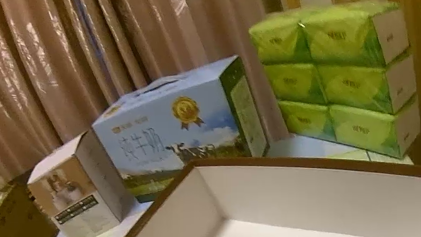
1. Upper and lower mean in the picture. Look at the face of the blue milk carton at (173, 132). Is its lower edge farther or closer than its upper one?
farther
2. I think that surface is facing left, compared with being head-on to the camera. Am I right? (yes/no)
yes
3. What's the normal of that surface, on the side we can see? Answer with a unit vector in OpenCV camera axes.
x=-0.30, y=0.43, z=-0.85
